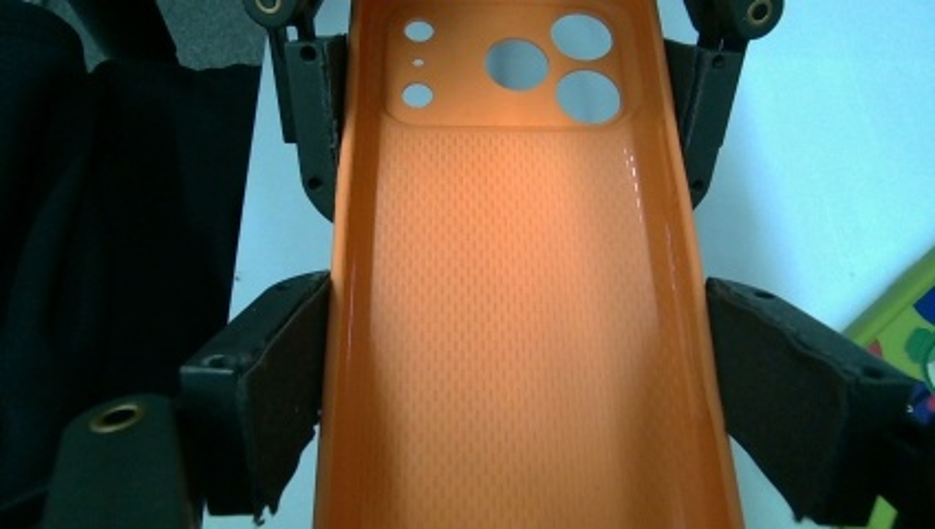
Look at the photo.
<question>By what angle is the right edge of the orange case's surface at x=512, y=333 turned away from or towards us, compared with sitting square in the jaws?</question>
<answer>Away by 1 degree</answer>
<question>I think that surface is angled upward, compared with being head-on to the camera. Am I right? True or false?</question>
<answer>True</answer>
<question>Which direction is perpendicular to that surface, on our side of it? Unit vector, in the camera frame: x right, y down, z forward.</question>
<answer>x=0.02, y=-0.33, z=-0.94</answer>
